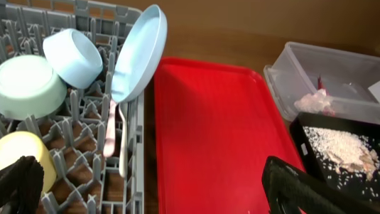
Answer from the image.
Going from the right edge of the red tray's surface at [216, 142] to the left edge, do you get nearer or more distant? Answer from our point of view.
Nearer.

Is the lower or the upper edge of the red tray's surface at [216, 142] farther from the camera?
Upper.

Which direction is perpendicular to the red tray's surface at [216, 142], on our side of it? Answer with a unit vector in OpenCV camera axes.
(0.32, -0.57, -0.75)

